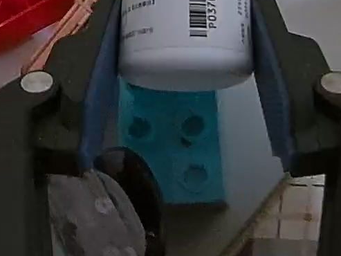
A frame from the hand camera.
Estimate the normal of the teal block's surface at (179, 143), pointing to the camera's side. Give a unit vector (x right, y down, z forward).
(-0.12, -0.20, -0.97)

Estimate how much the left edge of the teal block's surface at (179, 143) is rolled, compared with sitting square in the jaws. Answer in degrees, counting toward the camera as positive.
-6

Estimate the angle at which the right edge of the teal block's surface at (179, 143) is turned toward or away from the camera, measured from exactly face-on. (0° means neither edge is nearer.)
6 degrees toward

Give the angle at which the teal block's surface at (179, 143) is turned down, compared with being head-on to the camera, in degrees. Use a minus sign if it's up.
-10

